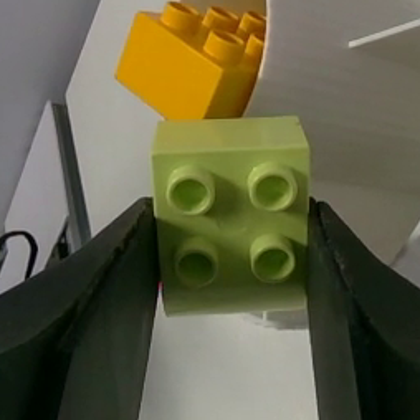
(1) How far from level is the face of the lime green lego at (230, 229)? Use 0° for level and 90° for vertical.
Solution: 64 degrees.
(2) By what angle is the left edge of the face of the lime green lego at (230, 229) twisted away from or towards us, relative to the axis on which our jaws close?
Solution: 1 degree towards.
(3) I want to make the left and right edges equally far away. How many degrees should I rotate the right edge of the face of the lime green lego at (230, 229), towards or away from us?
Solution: Turn it 2 degrees away from us.
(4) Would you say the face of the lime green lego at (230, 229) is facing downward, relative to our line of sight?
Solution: Yes.
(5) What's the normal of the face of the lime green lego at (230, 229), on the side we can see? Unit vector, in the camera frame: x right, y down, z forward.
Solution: x=-0.06, y=0.41, z=-0.91
